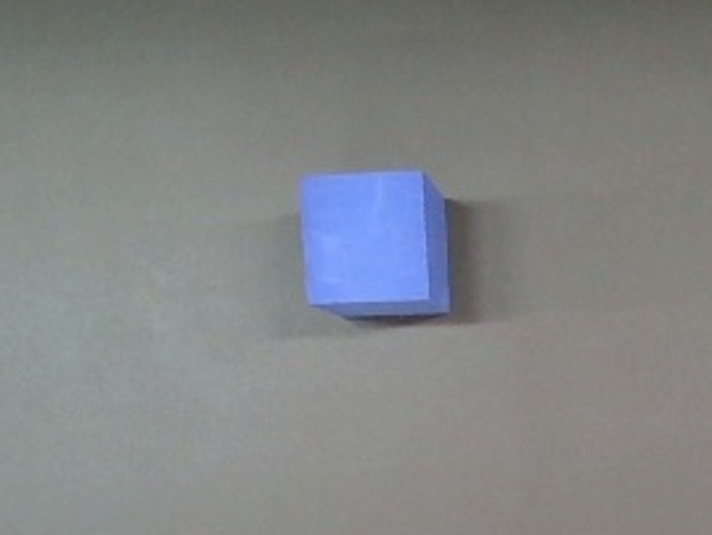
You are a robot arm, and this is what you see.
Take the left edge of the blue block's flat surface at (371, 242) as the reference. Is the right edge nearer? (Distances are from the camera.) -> yes
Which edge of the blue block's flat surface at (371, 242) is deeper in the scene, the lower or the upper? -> upper
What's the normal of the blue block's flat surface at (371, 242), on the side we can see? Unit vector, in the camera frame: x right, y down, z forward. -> [-0.21, -0.13, -0.97]
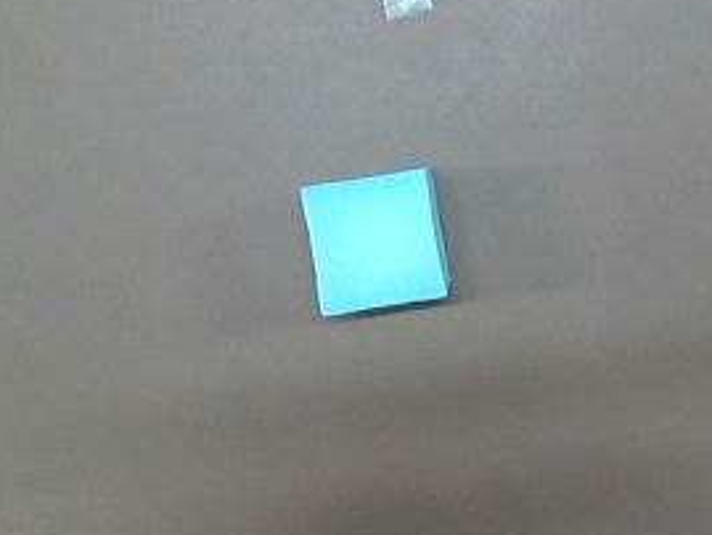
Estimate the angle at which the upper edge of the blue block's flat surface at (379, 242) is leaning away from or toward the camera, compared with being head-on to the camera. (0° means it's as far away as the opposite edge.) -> toward by 4°
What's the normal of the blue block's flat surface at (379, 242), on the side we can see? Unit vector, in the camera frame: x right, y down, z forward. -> [-0.17, 0.09, -0.98]
